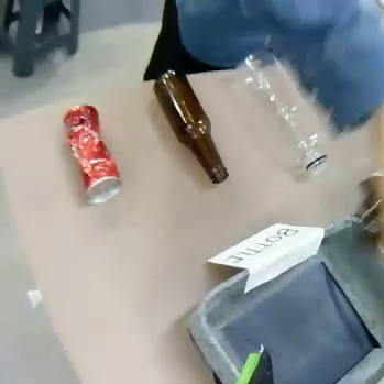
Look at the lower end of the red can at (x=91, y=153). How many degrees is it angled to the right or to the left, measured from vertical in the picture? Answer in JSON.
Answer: {"direction": "right", "degrees": 21}
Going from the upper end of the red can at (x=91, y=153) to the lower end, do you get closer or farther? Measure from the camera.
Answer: closer
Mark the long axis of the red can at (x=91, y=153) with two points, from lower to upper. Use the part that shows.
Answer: (x=109, y=198) and (x=75, y=106)
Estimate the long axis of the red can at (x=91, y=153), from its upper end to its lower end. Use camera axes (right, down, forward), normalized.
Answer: x=0.44, y=0.84, z=-0.31
